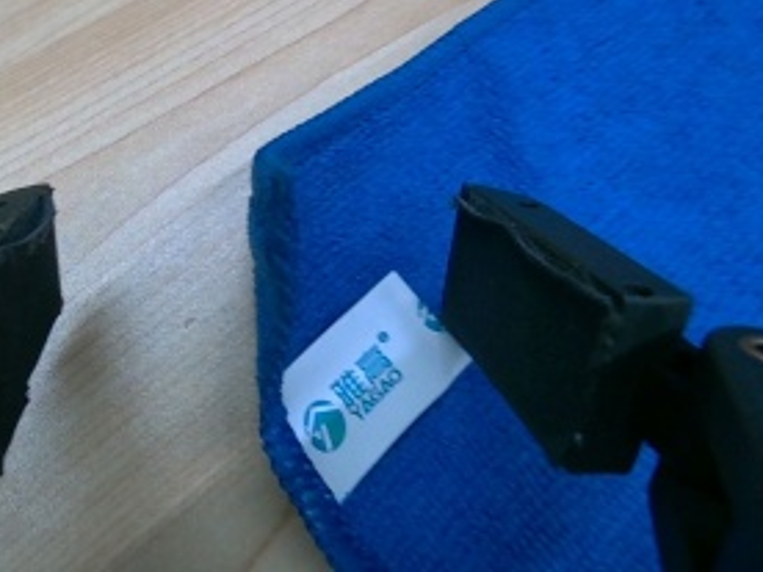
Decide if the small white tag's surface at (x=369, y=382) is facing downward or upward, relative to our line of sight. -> upward
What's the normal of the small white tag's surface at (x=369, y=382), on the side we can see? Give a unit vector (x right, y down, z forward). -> (0.26, -0.37, -0.89)
